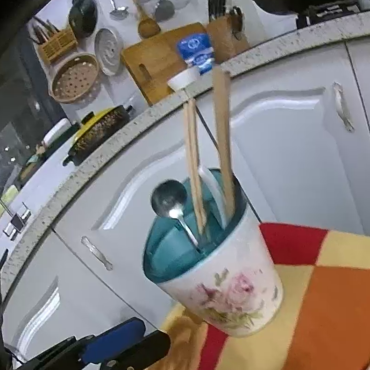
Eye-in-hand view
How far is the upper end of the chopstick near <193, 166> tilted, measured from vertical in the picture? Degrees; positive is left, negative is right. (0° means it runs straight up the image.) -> 6
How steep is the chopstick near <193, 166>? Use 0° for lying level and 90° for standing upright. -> 62 degrees
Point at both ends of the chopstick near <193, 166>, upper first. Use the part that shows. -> <189, 98> and <203, 234>
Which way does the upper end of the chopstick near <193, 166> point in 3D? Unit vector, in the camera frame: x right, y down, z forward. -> (-0.18, -0.98, -0.01)
